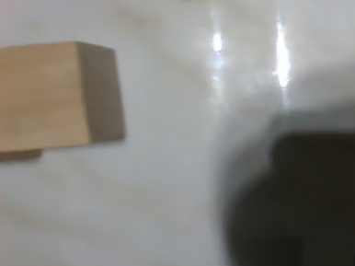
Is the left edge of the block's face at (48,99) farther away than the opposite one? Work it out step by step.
Normal (right, down, forward): (-0.25, 0.06, -0.97)
Result: yep
